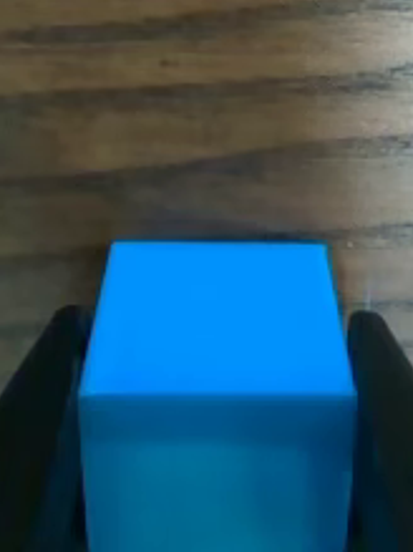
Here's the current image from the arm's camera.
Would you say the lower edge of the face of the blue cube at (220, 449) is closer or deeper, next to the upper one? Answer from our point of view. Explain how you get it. Normal (right, down, forward): (-0.01, 0.41, -0.91)
Result: Deeper
